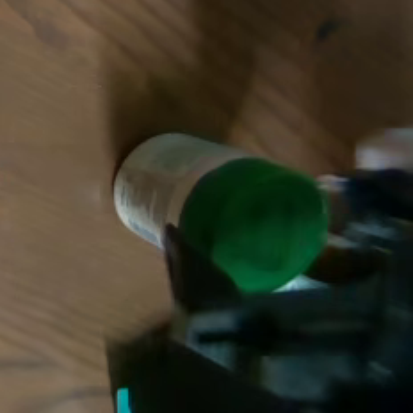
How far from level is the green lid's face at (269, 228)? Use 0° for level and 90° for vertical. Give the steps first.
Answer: Normal (right, down, forward): (0.61, 0.24, -0.75)
Up: (0.64, 0.33, -0.69)
Result: 6 deg
